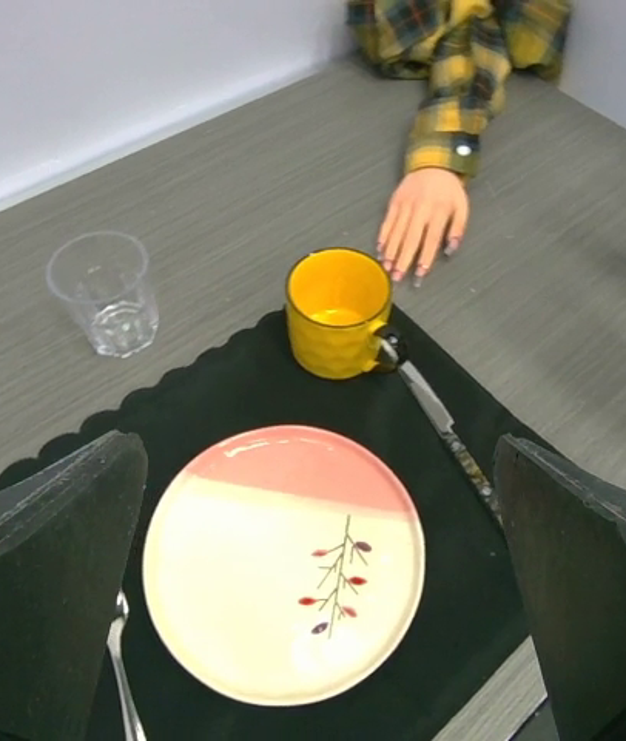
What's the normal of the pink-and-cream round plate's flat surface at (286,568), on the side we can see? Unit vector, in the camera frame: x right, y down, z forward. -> (0.01, -0.56, -0.83)
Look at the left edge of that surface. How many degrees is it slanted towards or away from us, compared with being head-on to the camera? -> away from us by 2 degrees
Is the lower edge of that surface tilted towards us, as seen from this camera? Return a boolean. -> true
